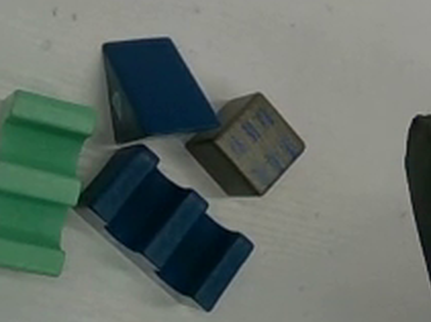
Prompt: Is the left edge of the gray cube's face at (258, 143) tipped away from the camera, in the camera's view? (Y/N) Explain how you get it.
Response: Normal (right, down, forward): [0.39, -0.02, -0.92]
Result: N

